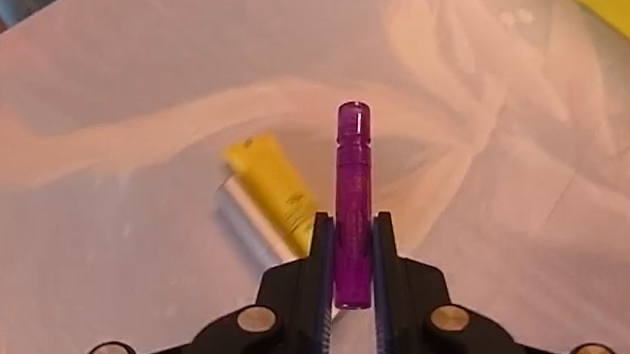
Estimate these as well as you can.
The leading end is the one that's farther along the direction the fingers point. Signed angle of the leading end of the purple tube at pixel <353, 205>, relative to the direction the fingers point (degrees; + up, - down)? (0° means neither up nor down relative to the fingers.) 34
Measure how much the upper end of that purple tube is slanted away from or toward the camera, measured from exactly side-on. away by 31 deg
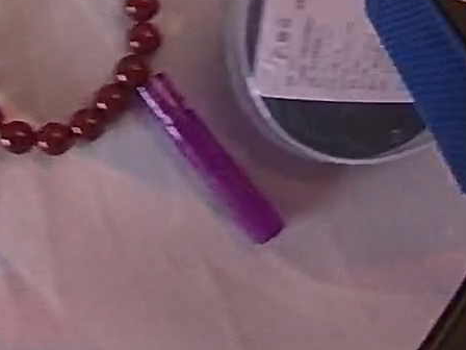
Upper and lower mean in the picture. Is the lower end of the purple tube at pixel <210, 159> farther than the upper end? yes
